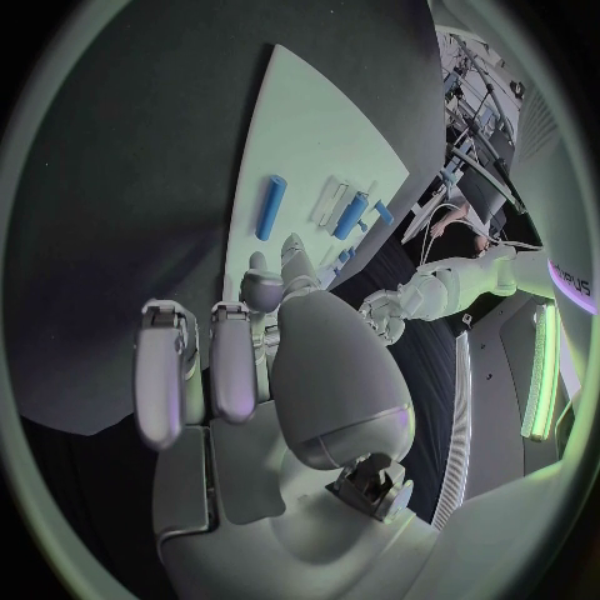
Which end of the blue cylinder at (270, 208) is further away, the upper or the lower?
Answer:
lower
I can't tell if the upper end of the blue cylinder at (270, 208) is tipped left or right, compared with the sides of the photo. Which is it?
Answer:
right
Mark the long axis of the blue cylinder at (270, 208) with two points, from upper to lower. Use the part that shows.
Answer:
(280, 177) and (260, 240)
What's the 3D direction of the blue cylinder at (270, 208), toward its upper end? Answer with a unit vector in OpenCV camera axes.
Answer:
(0.43, -0.53, -0.73)
